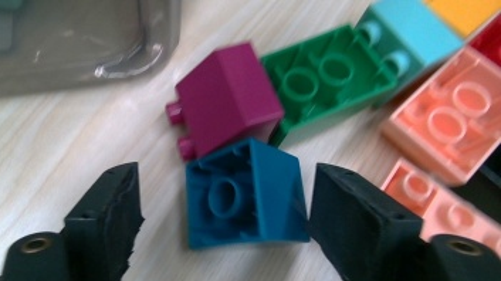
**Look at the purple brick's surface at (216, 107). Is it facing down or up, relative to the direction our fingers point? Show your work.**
Normal (right, down, forward): [-0.54, -0.07, -0.84]
Fingers: [-0.16, -0.21, 0.97]
Result: up

